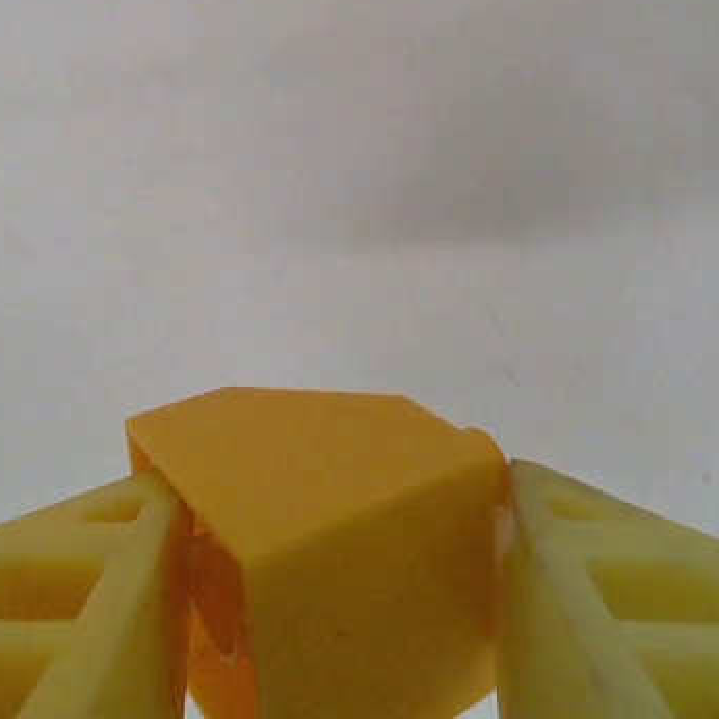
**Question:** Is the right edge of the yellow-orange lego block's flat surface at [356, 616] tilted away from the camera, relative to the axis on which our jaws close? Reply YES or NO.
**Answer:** YES

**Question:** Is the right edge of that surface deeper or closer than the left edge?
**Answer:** Deeper

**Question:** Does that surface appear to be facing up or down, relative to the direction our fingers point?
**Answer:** Up

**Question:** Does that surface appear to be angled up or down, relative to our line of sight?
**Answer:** Down

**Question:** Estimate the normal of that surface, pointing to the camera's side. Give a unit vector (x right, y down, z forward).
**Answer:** (0.53, 0.25, -0.81)

